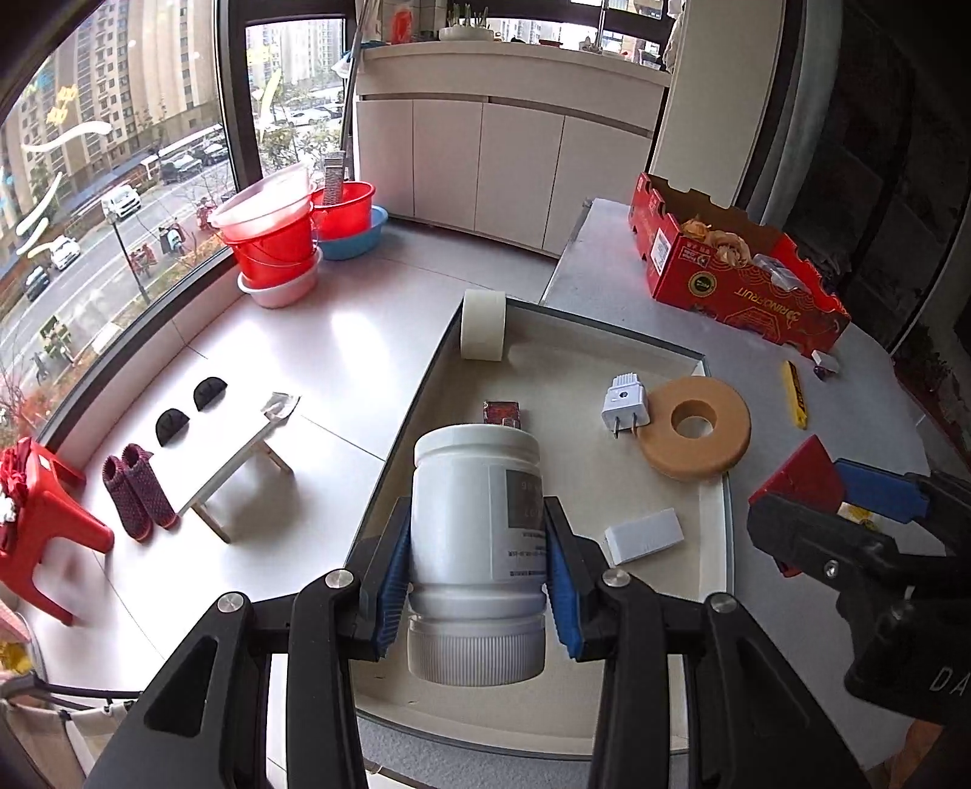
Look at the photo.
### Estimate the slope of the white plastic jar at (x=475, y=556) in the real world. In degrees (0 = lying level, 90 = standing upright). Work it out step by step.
Ends: lower (x=474, y=686); upper (x=477, y=424)
Axis, upper to lower (right, down, forward): (0.00, 0.89, -0.46)
Up: (0.11, -0.62, -0.77)
Result: 11 degrees

